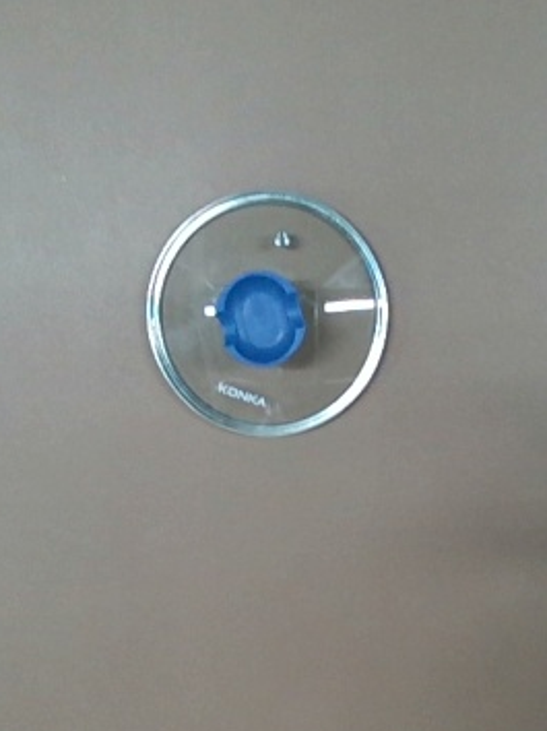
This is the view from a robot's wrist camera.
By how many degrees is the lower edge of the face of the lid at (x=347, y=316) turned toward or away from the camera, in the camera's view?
1° away
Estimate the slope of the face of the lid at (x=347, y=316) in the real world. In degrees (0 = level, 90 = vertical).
0°
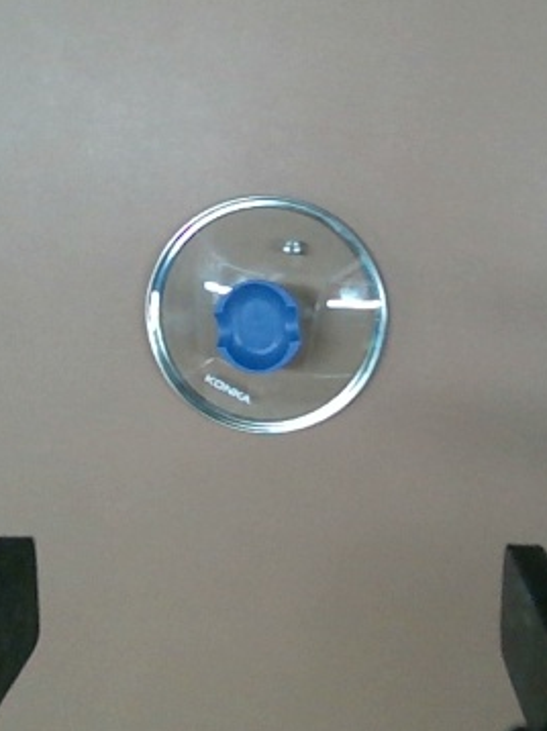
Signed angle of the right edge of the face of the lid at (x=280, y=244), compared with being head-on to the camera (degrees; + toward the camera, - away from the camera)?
5
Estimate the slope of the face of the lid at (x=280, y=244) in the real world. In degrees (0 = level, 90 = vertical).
0°
